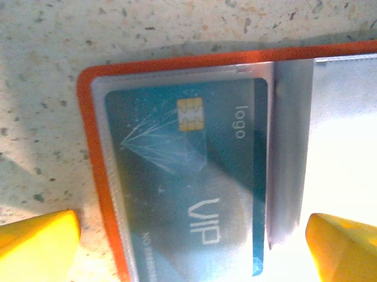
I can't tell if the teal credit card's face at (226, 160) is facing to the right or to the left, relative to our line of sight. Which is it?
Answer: right
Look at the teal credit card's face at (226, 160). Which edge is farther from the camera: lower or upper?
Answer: lower
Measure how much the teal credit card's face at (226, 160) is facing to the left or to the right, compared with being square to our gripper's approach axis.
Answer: right by 7°
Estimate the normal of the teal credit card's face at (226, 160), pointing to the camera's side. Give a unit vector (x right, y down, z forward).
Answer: x=0.10, y=0.37, z=-0.92
